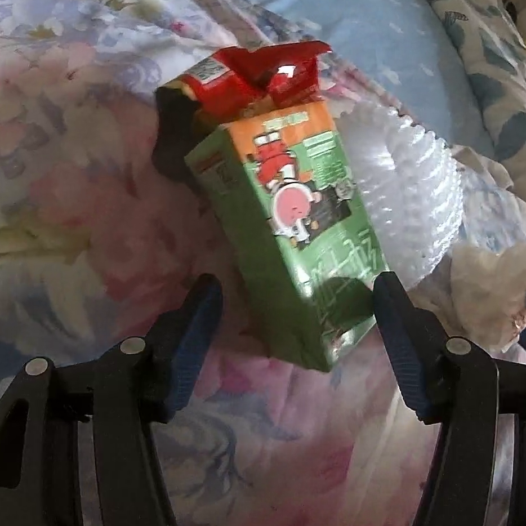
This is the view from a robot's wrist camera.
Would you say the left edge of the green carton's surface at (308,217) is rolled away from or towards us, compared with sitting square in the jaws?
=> towards
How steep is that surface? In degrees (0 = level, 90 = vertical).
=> 21°
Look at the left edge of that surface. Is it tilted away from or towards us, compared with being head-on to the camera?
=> towards
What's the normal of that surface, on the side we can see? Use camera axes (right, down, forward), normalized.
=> (0.57, -0.05, -0.82)
